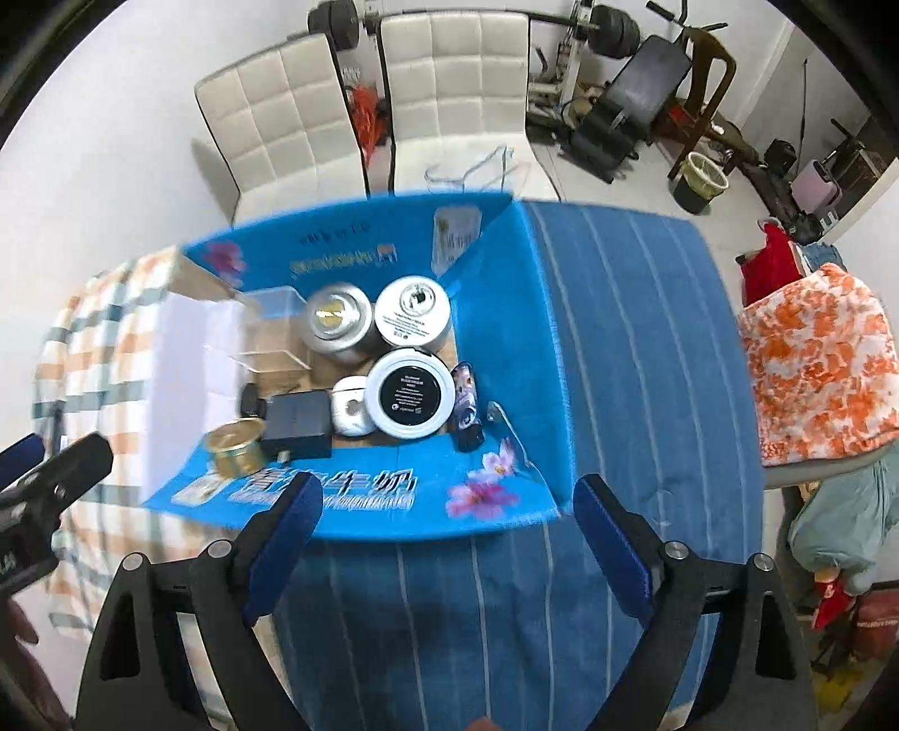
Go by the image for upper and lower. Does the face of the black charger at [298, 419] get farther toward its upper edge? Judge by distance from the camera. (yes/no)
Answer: yes
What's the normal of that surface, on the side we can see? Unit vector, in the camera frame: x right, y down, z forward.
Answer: x=0.02, y=-0.73, z=-0.68
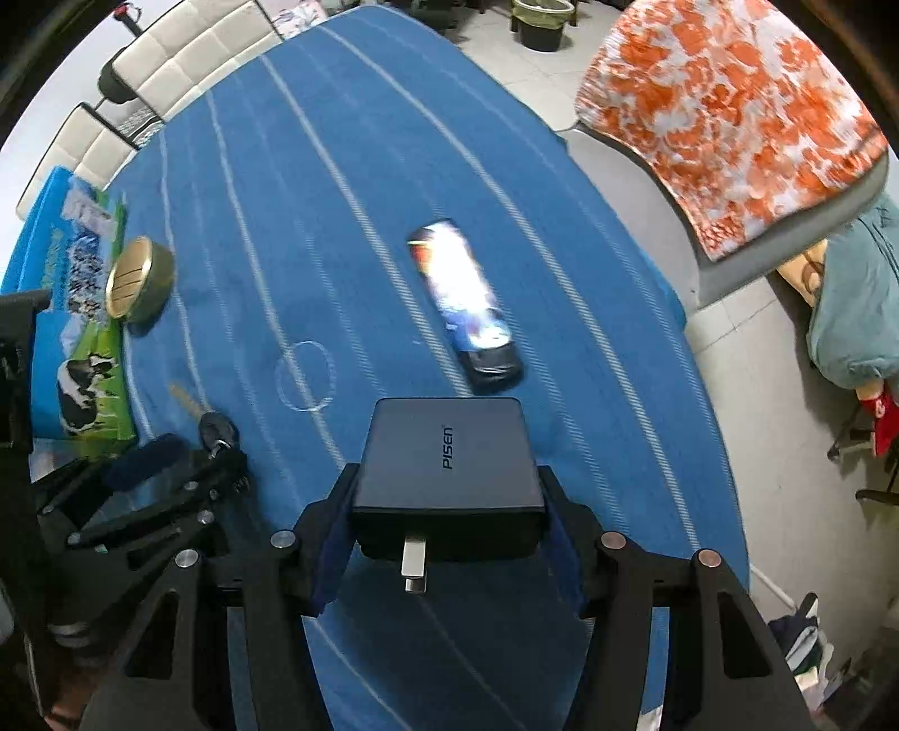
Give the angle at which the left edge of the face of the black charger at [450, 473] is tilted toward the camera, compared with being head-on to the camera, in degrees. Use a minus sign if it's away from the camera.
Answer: -1
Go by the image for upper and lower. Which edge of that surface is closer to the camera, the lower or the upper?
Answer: lower
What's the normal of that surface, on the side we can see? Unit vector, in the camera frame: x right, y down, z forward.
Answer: x=-0.02, y=-0.83, z=-0.56
